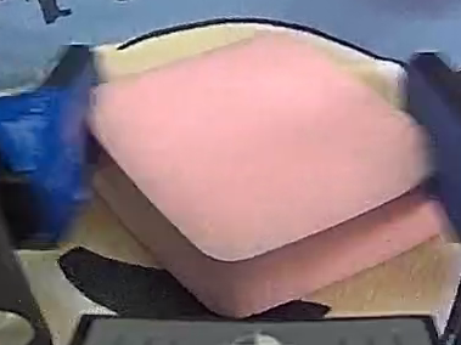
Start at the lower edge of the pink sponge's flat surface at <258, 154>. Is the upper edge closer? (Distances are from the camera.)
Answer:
no
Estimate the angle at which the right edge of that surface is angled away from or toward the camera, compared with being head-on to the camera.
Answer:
toward by 1°
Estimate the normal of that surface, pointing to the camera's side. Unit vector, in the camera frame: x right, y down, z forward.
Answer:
(-0.04, -0.58, -0.81)
